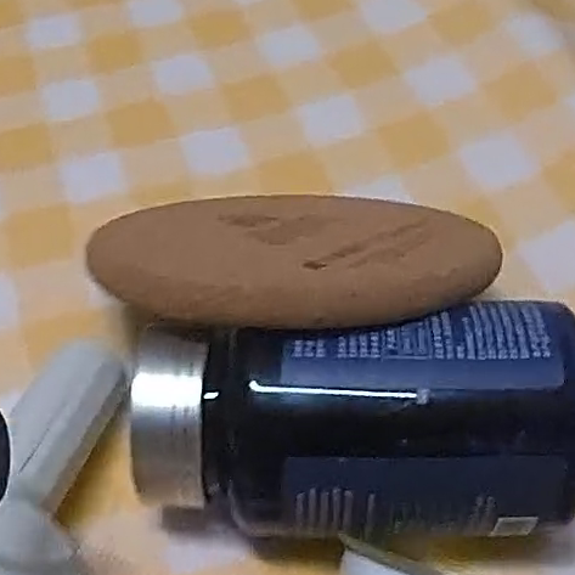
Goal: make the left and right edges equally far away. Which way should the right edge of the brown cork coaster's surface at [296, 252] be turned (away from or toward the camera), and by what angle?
turn it away from the camera by 2 degrees

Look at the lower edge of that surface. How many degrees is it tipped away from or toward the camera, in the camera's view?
toward the camera by 71 degrees

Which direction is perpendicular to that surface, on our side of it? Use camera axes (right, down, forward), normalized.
x=-0.02, y=-0.93, z=-0.37

